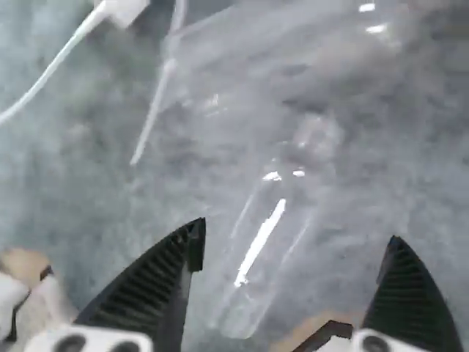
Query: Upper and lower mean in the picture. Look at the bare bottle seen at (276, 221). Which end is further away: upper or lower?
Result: The lower end.
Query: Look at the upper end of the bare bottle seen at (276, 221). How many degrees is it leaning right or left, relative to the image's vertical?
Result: 25 deg right.
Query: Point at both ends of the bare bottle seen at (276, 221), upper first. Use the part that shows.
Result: (326, 114) and (223, 334)
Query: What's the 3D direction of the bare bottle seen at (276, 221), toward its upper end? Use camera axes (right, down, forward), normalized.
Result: x=0.37, y=-0.89, z=-0.27
